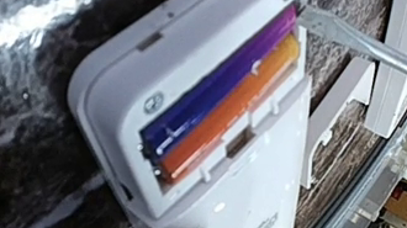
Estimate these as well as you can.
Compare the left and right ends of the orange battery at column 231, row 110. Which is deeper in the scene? the right end
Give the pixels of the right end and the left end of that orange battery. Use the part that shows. column 298, row 41 and column 162, row 177
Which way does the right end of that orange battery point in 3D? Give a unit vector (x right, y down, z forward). (0.68, -0.65, 0.34)
